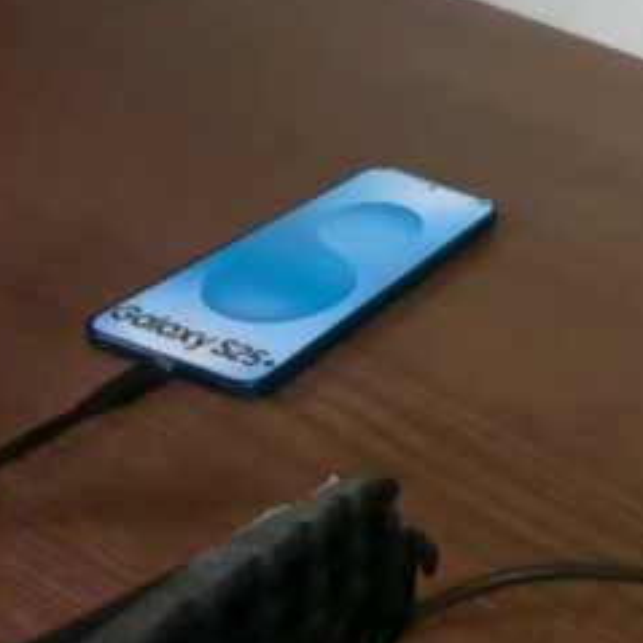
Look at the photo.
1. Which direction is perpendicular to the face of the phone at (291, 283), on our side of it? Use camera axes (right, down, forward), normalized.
(-0.08, -0.79, -0.60)
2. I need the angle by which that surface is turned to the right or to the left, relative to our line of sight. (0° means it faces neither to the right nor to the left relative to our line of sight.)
left by 9 degrees
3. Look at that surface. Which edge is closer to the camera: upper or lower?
lower
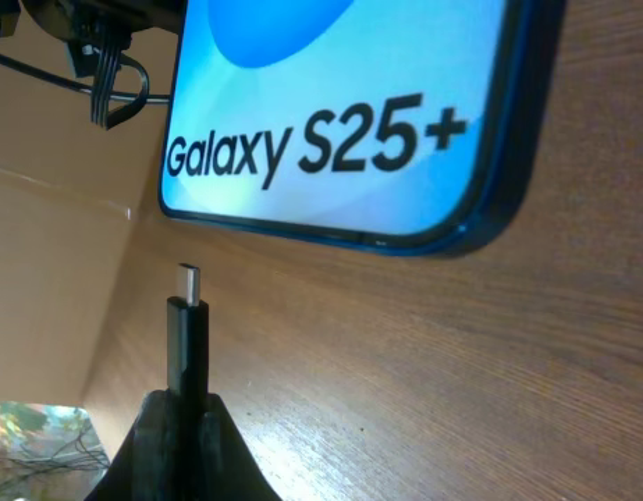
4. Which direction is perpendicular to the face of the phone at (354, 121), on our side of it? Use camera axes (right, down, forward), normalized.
(-0.68, -0.10, -0.73)
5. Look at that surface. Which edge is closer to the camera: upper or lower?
lower
